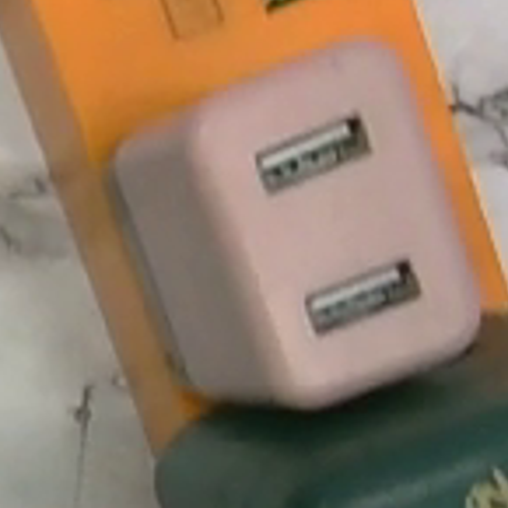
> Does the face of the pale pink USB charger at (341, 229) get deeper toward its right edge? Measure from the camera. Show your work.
Normal (right, down, forward): (0.27, -0.05, -0.96)
Result: Yep
